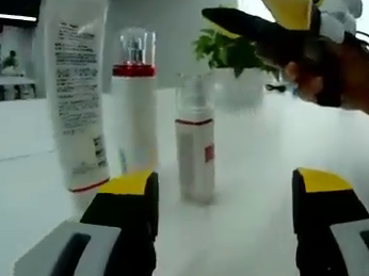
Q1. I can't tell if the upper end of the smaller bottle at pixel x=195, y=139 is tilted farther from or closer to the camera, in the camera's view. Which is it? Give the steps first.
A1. Ends: upper x=192, y=75; lower x=199, y=203
Axis, lower to upper (right, down, forward): x=-0.05, y=-0.95, z=-0.29
Result: closer

